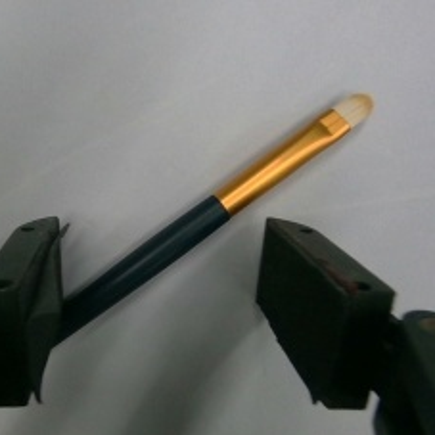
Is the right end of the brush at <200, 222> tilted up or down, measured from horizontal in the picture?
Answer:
Up.
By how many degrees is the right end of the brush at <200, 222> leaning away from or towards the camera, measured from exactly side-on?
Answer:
8 deg away from the camera.
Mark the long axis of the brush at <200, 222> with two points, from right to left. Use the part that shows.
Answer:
<369, 97> and <53, 331>
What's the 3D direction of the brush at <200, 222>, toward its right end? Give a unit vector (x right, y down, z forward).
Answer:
[0.79, -0.60, 0.15]
